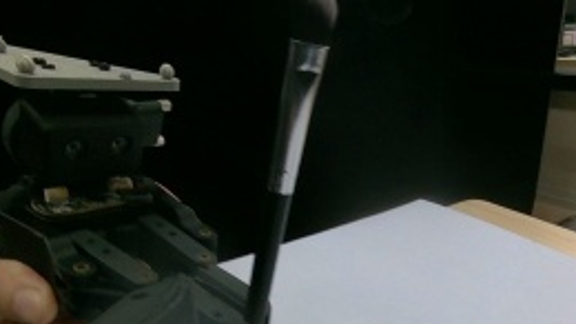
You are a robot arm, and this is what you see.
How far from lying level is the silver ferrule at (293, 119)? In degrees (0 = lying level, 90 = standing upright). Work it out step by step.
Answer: Ends: upper (309, 40); lower (279, 193)
Axis, lower to upper (right, down, forward): (0.20, -0.94, -0.28)
Up: (-0.13, -0.96, -0.26)
Result: 71°
